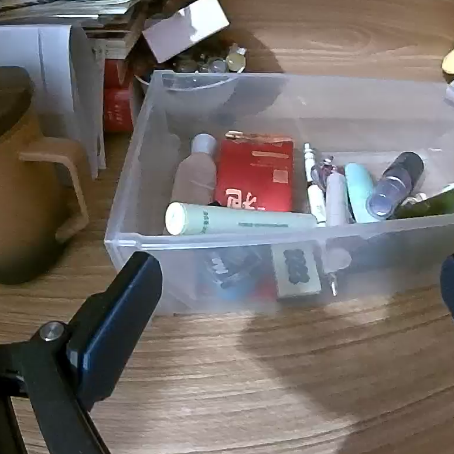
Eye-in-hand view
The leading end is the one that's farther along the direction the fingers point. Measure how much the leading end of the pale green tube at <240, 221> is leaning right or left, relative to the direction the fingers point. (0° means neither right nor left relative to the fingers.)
42° right
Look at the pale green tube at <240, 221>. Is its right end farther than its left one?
yes
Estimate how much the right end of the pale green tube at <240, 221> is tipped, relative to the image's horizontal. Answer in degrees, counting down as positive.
0
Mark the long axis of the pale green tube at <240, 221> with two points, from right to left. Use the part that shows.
<316, 220> and <164, 219>
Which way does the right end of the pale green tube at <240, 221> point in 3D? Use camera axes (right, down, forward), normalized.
(0.77, -0.01, 0.64)
